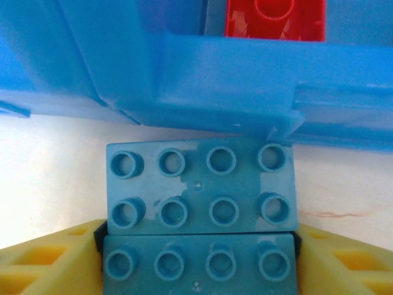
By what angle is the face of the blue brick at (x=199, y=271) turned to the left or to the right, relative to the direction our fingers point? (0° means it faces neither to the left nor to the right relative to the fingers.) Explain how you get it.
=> Normal (right, down, forward): [-0.08, -0.08, -0.99]
Fingers: [0.01, -0.45, 0.89]
Result: 5° to the left
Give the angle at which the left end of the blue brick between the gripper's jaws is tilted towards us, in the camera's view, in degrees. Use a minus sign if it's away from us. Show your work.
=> Ends: left (x=101, y=267); right (x=297, y=262)
Axis, right to left (right, down, forward): [-1.00, 0.06, 0.07]
Result: -5
